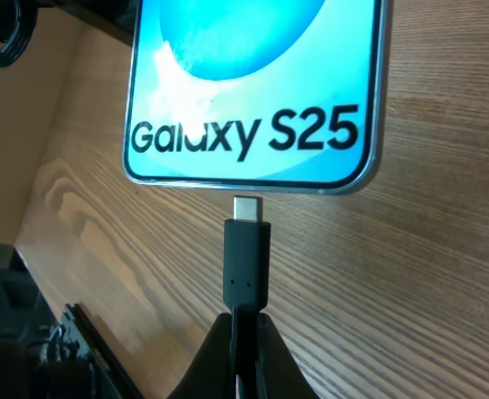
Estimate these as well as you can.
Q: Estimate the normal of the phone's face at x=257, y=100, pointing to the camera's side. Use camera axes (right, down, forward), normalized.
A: (-0.50, -0.08, -0.86)
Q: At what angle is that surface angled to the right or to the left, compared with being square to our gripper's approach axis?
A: To the left by 33°
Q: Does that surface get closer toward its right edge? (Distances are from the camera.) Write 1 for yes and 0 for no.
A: 1
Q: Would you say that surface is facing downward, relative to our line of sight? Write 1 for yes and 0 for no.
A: 0
